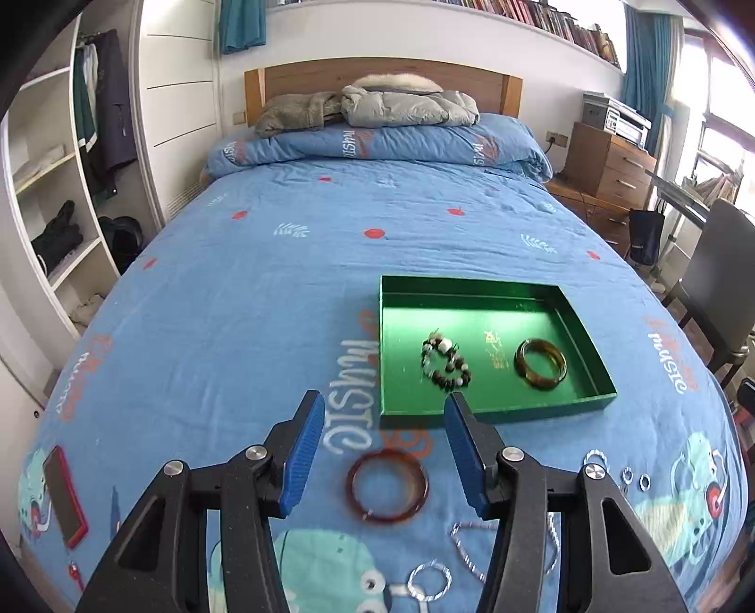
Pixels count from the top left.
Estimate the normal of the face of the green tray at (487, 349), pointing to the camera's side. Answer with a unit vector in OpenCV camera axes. x=0.02, y=-0.74, z=-0.68
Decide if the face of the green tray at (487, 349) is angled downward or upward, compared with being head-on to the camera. upward
